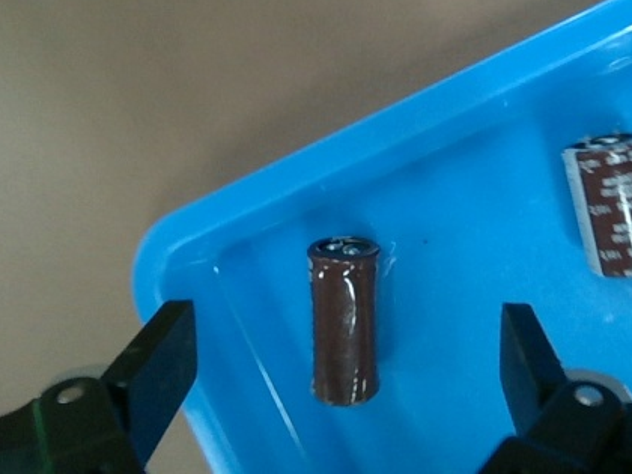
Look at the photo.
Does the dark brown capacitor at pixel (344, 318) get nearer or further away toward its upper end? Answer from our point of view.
Nearer.
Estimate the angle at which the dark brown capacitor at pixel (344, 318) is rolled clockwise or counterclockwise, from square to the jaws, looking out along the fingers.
1° counterclockwise.
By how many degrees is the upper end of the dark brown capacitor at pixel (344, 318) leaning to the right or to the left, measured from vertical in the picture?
2° to the left.
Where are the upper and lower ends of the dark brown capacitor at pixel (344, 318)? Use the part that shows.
(341, 237) and (348, 405)
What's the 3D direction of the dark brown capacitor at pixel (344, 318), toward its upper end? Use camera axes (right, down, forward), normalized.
(-0.05, -0.96, -0.29)
